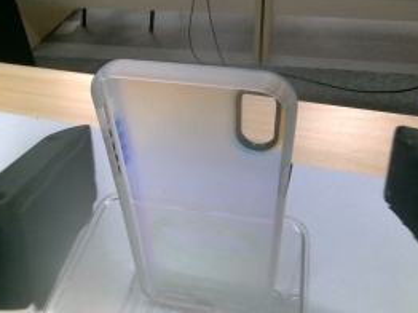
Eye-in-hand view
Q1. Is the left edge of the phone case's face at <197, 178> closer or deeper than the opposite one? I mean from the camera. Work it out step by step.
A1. Normal (right, down, forward): (-0.19, 0.70, -0.69)
Result: deeper

